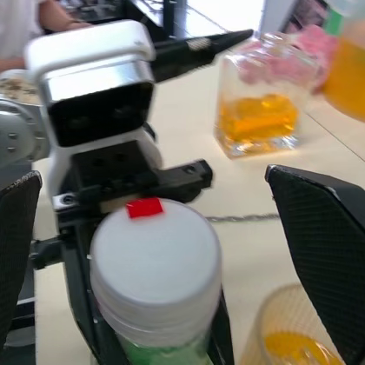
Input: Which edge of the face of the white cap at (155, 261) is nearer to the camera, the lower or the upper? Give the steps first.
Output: Normal (right, down, forward): [0.02, -0.67, -0.75]
Result: the lower edge
